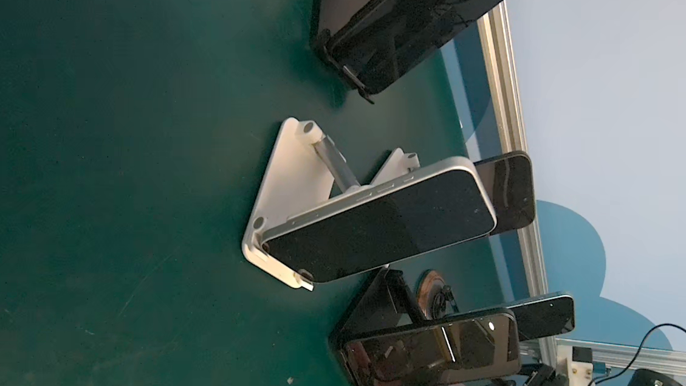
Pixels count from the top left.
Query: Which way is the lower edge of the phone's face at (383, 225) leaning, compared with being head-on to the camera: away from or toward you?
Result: Away.
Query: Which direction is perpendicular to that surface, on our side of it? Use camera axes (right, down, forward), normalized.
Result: [-0.04, 0.76, -0.65]
